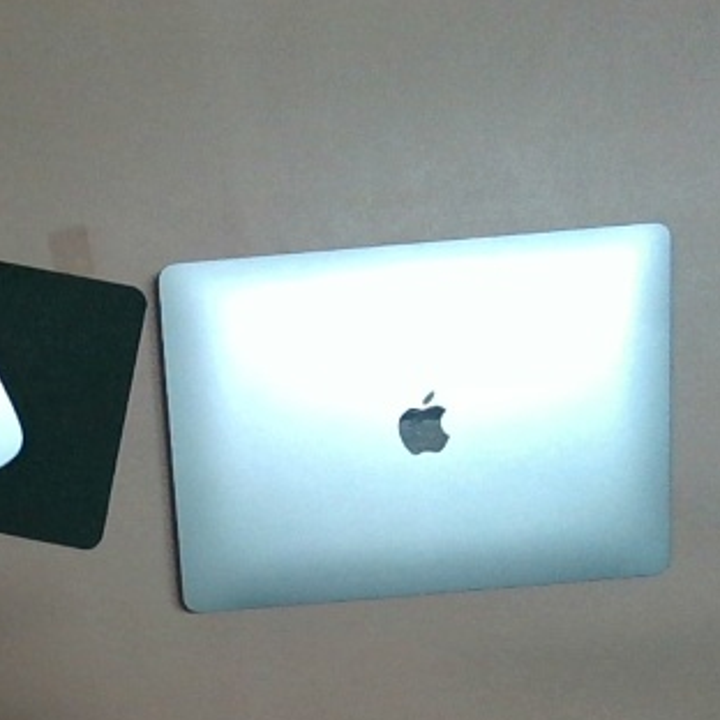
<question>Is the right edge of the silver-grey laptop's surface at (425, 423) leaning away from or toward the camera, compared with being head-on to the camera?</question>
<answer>away from the camera</answer>
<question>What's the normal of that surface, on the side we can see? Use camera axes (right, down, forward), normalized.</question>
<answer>(0.25, -0.06, -0.97)</answer>
